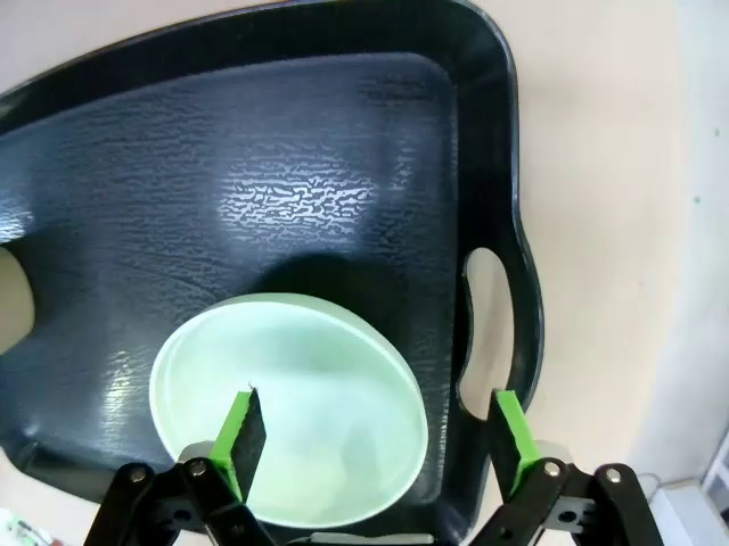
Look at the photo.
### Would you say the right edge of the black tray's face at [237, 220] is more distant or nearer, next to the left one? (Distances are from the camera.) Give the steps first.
Normal (right, down, forward): [-0.08, 0.31, -0.95]
Result: Nearer

